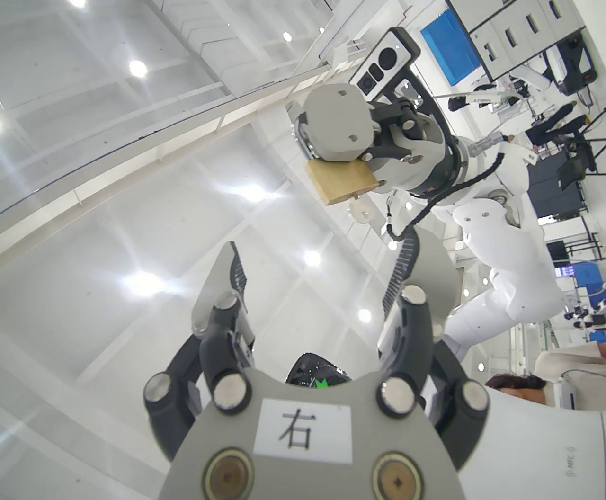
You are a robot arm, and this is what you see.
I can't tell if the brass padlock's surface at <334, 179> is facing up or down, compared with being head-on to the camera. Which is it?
up
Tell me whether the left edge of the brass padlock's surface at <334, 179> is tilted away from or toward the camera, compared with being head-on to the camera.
toward the camera
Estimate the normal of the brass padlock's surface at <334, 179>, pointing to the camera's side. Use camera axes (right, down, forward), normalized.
x=0.14, y=-0.19, z=-0.97
